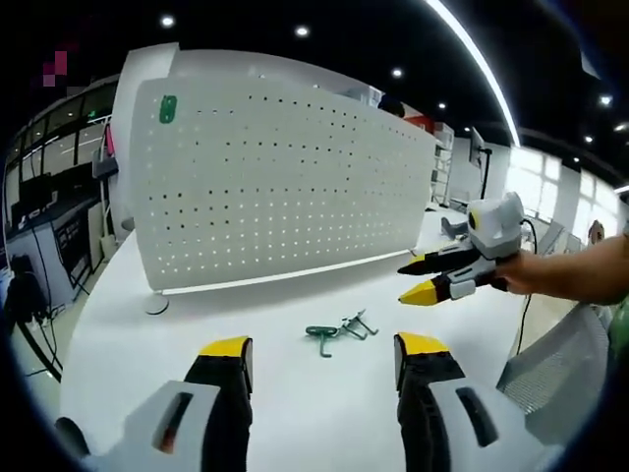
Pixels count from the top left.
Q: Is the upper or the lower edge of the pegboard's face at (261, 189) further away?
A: The lower edge
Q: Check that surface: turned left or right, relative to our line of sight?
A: Right
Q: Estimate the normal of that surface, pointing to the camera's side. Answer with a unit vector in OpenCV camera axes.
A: [0.47, 0.35, -0.81]
